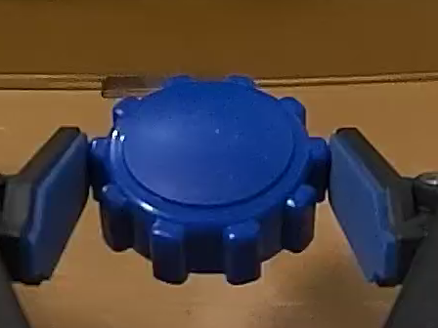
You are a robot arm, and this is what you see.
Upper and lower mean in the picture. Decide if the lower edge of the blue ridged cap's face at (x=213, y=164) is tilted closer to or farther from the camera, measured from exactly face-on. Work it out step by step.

Normal (right, down, forward): x=0.04, y=-0.63, z=-0.78
Result: Closer.

